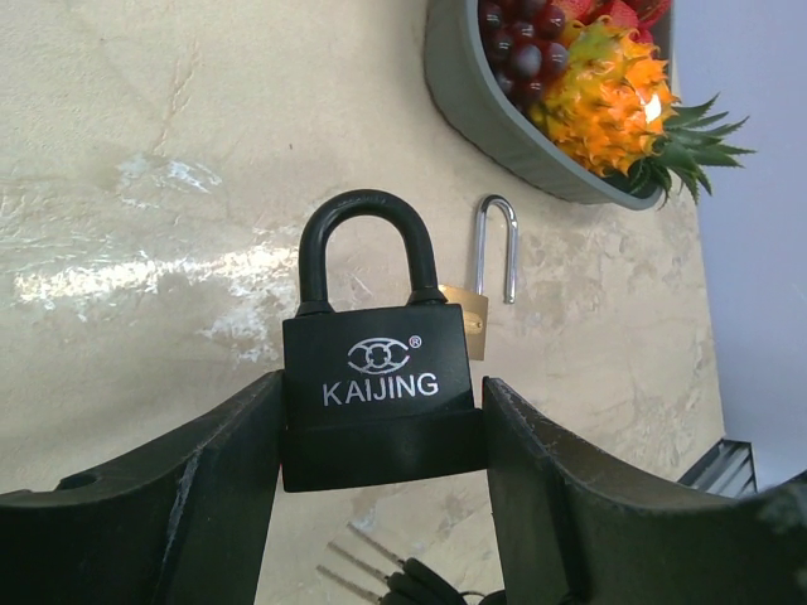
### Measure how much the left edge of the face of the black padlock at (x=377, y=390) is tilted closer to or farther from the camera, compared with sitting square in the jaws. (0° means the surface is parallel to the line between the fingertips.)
1 degree closer

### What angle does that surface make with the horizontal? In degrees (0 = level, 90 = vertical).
38 degrees

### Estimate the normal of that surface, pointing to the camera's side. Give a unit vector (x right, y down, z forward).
[0.02, -0.27, -0.96]

